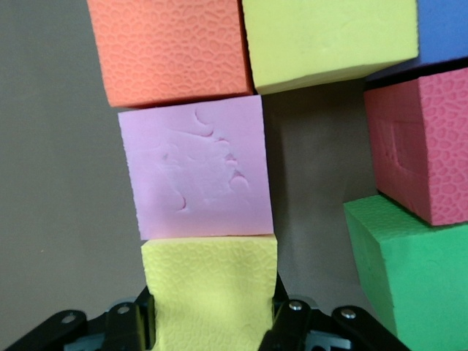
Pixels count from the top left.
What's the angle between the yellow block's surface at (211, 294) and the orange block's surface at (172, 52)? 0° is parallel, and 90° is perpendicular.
7 degrees

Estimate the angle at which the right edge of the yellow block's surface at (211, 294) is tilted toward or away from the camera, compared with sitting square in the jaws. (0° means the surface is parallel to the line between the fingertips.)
toward the camera by 2 degrees

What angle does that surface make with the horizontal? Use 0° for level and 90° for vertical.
7 degrees

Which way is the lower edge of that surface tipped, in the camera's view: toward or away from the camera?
away from the camera

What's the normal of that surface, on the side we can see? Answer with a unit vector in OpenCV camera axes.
[-0.04, 0.11, -0.99]

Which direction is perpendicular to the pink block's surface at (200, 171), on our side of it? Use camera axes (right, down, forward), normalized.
[-0.10, 0.20, -0.97]

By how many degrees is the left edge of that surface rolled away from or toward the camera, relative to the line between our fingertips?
away from the camera by 6 degrees

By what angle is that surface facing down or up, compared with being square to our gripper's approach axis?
down by 5 degrees

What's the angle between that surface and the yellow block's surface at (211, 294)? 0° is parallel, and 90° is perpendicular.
7 degrees

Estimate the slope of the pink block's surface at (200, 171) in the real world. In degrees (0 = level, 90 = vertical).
1 degree

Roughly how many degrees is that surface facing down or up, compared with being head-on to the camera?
down by 11 degrees

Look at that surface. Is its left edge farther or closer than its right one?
farther

